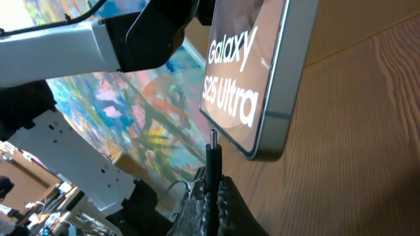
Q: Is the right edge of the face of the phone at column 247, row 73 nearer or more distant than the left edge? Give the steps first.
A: Normal (right, down, forward): (-0.96, -0.13, -0.27)
Result: Nearer.
